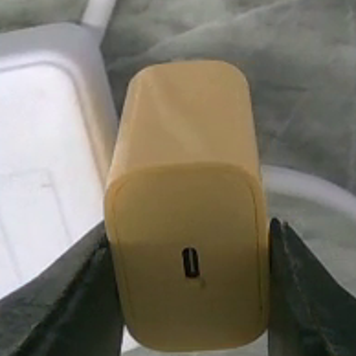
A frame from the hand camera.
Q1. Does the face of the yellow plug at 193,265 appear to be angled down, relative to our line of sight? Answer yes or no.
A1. yes

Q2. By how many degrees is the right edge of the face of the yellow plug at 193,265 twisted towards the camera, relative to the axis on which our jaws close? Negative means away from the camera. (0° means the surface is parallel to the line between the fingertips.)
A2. -2

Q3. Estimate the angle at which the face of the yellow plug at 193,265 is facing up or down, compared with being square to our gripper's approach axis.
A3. 21° up

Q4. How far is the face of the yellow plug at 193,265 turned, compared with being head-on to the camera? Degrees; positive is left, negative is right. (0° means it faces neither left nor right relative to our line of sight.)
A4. 0

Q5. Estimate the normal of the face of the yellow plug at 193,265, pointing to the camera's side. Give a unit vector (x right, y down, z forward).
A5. (-0.02, 0.52, -0.85)

